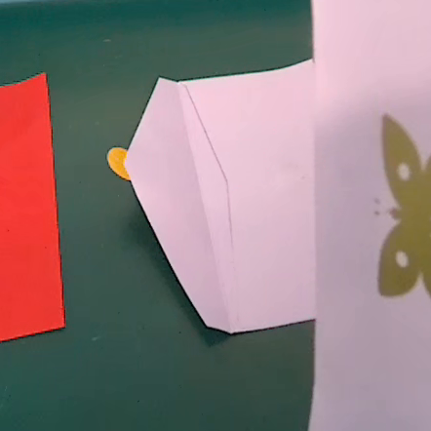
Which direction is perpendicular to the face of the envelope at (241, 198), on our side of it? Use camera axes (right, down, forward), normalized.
(0.02, -0.64, -0.77)
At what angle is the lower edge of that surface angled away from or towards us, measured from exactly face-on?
41° towards us
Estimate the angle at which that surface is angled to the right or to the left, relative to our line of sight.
4° to the right
